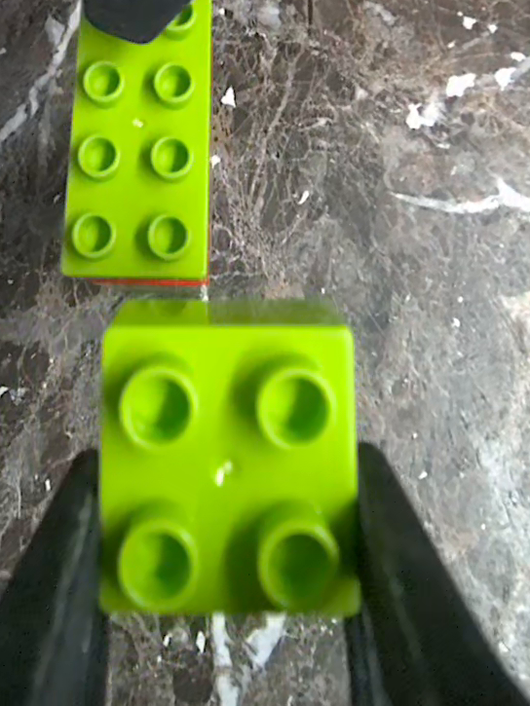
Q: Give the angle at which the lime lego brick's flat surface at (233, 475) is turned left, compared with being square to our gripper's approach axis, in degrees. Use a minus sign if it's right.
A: 0
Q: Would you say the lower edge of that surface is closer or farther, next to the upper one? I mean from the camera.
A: Farther
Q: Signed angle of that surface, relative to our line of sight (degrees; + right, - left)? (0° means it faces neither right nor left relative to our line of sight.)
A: 2
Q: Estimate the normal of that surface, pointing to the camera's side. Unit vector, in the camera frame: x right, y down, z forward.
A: (0.08, 0.13, -0.99)
